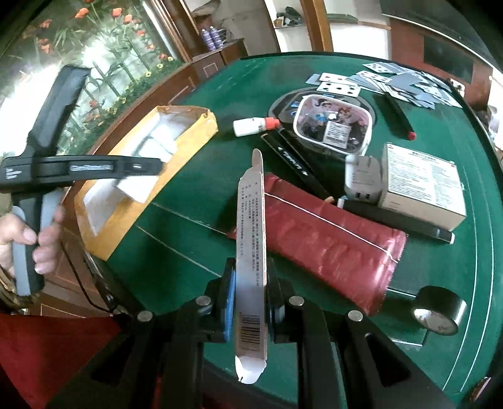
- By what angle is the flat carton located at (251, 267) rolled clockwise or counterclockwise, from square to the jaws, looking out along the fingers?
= 1° CW.
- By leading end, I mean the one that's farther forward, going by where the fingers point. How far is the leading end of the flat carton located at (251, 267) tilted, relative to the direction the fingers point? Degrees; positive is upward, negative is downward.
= 46
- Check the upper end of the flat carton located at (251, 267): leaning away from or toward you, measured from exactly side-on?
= Away.
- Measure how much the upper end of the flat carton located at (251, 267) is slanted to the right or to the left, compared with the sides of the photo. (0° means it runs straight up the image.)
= 1° right.
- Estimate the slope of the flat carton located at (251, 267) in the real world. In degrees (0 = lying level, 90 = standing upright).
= 2°.
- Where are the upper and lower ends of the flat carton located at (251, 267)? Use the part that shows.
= (253, 148) and (248, 383)
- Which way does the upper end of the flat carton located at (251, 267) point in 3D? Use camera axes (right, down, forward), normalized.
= x=0.02, y=-0.86, z=0.52
